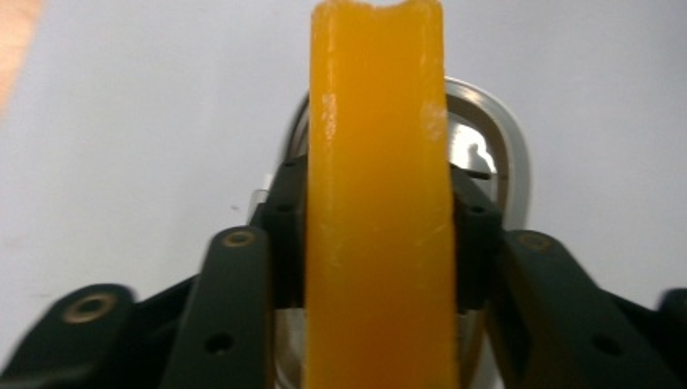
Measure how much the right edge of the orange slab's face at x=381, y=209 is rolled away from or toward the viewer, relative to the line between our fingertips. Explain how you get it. Normal (right, down, forward): [0.01, -0.12, -0.99]
Line between the fingertips: [1.00, 0.00, 0.00]
Result: 0 degrees.
